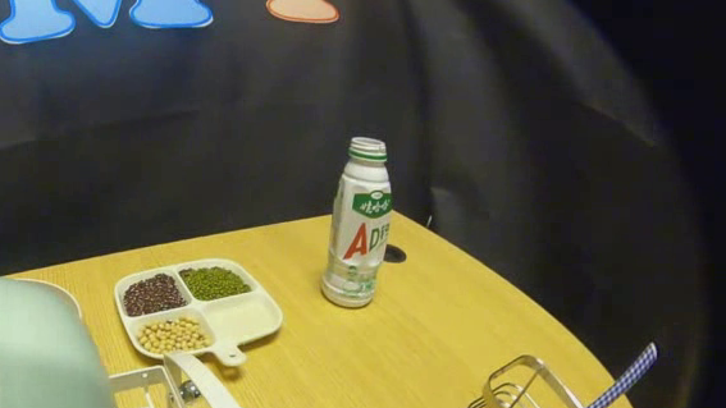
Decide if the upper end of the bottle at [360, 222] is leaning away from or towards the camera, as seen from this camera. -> Towards
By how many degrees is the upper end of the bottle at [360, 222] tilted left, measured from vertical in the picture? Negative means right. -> -8
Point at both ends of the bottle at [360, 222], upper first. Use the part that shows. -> [366, 137] and [344, 306]
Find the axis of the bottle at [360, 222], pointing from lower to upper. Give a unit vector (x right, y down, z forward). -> (0.14, -0.96, -0.24)
